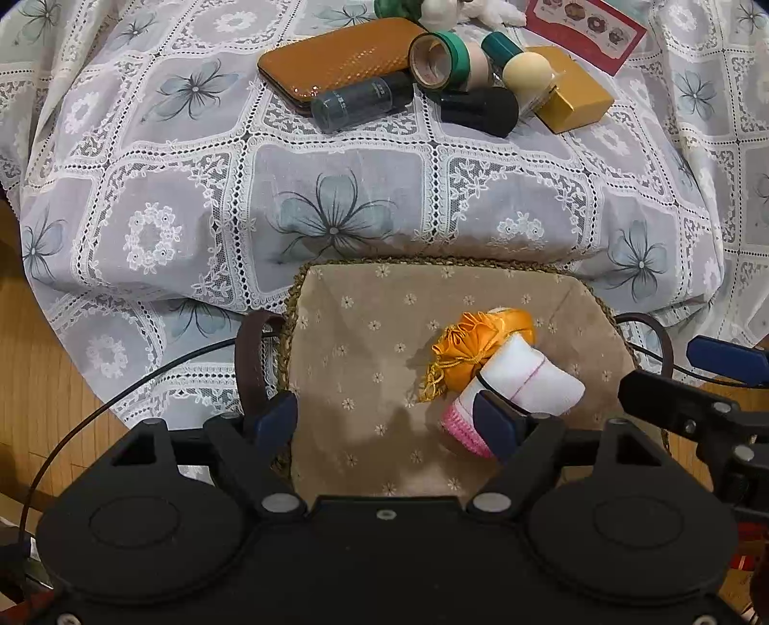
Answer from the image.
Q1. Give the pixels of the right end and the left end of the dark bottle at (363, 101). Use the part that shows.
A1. (413, 85) and (314, 119)

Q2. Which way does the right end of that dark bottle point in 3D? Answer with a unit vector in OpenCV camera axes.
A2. (0.83, -0.51, 0.23)

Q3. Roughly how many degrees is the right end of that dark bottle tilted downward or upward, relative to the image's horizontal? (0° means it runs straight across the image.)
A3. 19 deg up

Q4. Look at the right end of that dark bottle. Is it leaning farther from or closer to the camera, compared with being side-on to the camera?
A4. farther

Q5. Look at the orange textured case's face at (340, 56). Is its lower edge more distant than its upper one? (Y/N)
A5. N

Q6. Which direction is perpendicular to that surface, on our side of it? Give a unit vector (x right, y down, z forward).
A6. (0.14, -0.26, -0.96)

